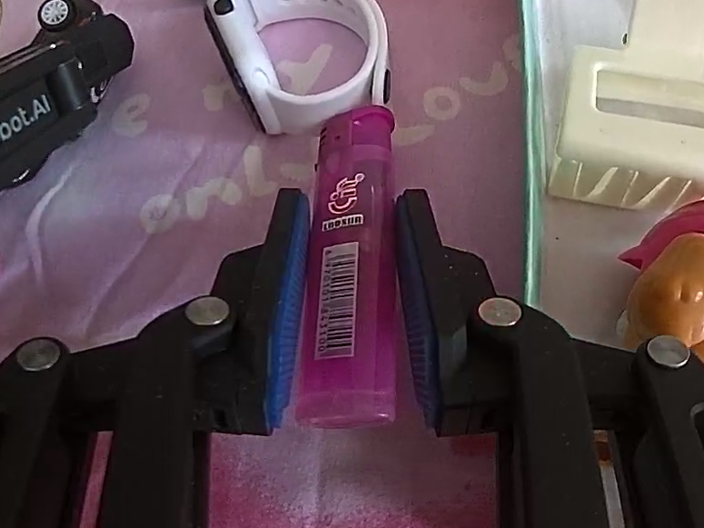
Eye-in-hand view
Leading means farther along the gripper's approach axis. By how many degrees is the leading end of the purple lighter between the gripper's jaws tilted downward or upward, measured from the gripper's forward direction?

Up by 38 deg.

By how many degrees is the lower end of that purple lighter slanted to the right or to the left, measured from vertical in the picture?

Left by 1 deg.

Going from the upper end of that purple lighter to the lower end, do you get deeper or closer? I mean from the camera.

Closer.

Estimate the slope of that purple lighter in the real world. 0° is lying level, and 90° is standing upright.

2 deg.

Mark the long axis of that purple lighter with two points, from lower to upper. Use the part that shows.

<349, 428> and <355, 105>

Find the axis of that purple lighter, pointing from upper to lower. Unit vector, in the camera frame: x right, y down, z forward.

[-0.02, 0.96, -0.28]

